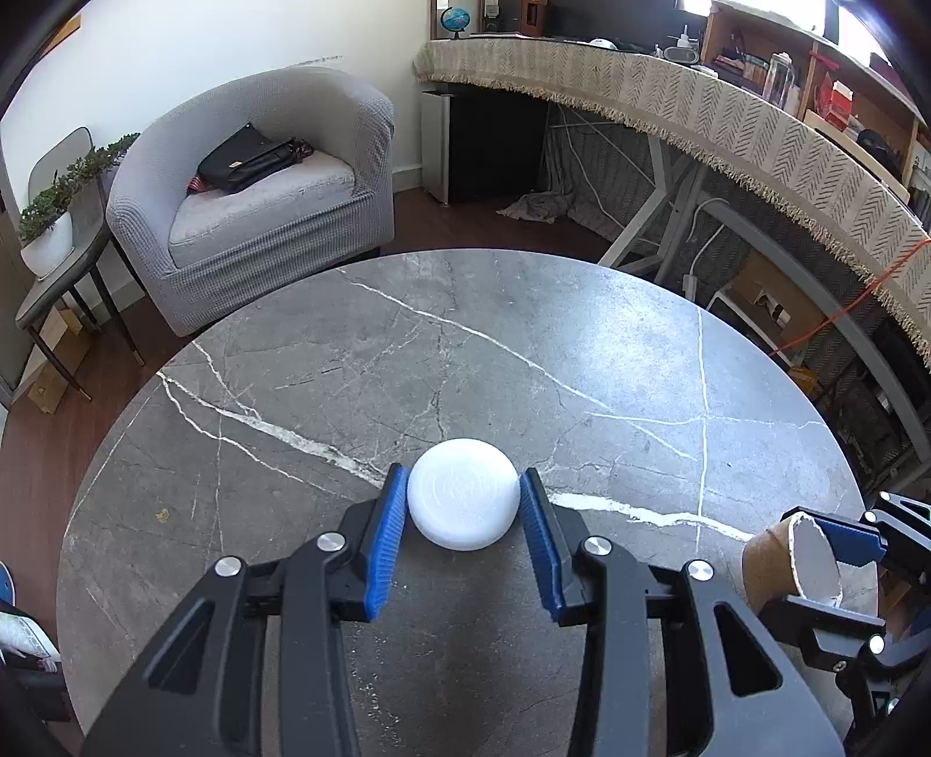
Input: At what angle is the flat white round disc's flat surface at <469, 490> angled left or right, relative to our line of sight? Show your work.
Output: Normal (right, down, forward): [0.06, -0.57, -0.82]
Result: 4° right.
